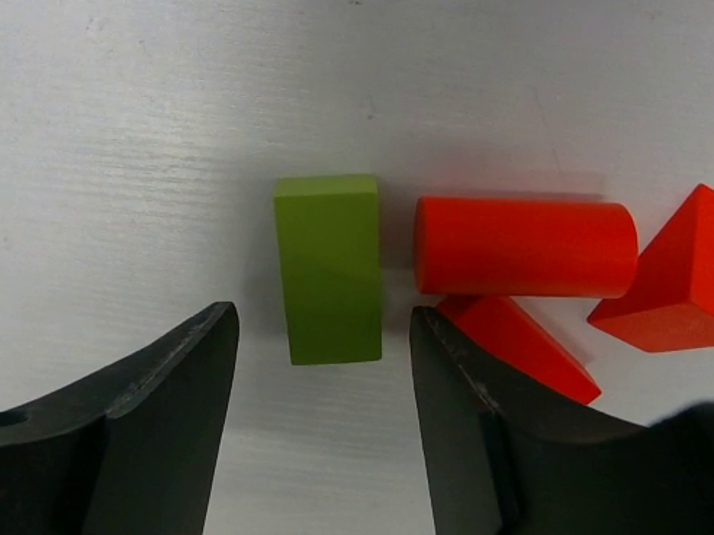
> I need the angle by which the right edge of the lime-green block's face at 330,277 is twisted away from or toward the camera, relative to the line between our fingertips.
1 deg away
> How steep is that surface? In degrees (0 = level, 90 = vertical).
2 deg
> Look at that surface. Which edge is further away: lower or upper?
Lower
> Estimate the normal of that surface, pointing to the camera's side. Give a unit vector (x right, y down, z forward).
[0.03, 0.42, -0.91]
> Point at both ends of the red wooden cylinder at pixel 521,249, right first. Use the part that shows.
637,251 and 415,248
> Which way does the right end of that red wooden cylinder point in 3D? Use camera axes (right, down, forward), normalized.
[1.00, 0.01, 0.04]
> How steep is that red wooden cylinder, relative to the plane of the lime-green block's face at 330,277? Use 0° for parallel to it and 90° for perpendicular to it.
0 deg
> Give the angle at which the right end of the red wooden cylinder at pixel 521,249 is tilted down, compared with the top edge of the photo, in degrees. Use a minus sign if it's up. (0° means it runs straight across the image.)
1
